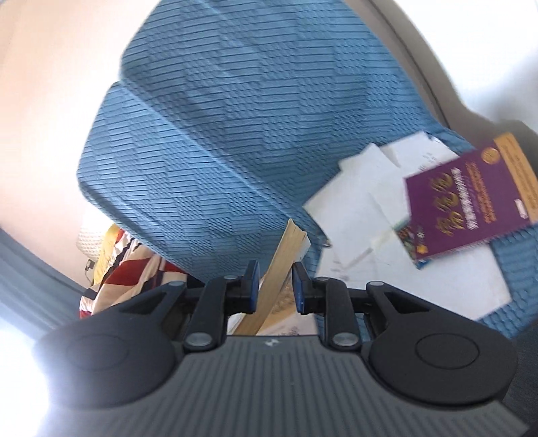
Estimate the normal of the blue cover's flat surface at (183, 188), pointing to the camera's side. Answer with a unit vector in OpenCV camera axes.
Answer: x=-0.07, y=0.64, z=-0.76
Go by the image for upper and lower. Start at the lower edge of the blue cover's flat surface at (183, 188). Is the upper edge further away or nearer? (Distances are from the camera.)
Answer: nearer
